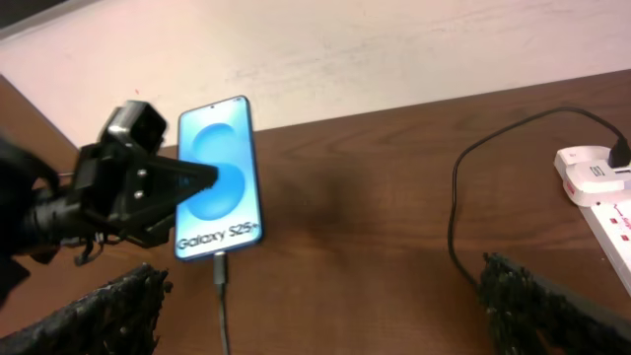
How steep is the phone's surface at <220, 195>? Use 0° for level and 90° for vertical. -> 21 deg
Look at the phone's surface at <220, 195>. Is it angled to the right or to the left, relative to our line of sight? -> to the left
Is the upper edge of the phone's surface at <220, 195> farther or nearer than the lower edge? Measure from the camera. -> farther
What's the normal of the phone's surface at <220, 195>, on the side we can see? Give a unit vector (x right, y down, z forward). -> x=-0.17, y=-0.44, z=-0.88
